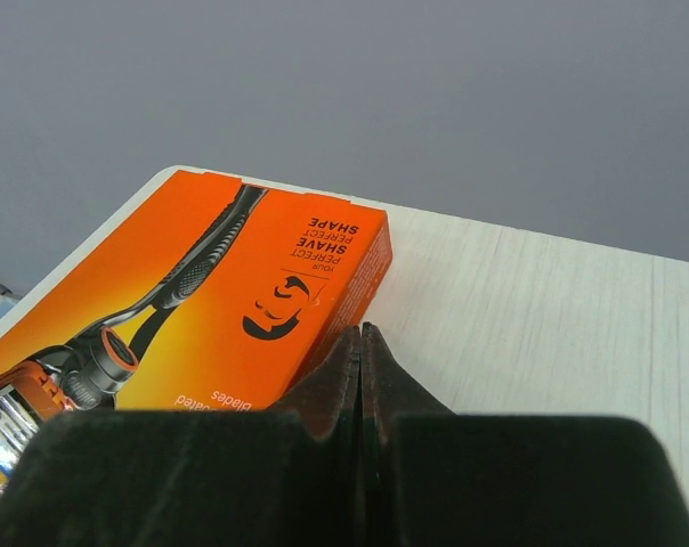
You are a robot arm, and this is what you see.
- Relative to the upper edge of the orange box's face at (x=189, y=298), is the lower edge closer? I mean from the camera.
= Yes
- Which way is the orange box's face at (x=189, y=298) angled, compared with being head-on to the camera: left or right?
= Left
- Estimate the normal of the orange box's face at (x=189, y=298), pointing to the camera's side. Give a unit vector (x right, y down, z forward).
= x=-0.14, y=-0.63, z=-0.77
